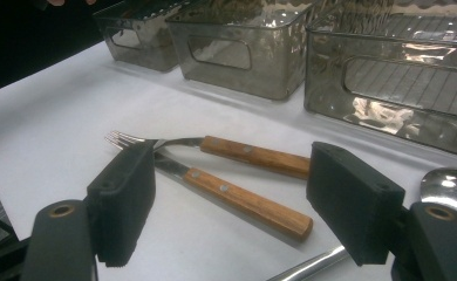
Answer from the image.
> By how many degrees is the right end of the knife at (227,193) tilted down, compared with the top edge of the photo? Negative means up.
25
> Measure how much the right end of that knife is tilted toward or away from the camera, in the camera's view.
32° toward the camera
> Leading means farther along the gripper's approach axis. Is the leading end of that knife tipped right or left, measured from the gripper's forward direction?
Left
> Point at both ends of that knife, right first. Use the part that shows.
(310,231) and (152,158)
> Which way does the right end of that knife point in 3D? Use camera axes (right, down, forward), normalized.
x=0.81, y=0.25, z=-0.53
